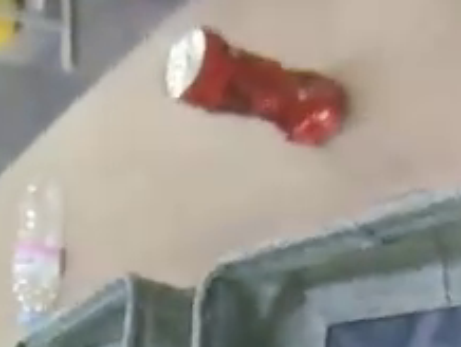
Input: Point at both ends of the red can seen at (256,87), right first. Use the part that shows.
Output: (342,122) and (168,57)
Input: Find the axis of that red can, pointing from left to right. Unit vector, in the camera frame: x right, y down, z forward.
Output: x=0.74, y=0.19, z=0.64
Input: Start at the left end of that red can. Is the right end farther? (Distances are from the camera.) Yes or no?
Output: Yes.
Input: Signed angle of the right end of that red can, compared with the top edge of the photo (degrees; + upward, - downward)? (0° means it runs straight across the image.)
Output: -20
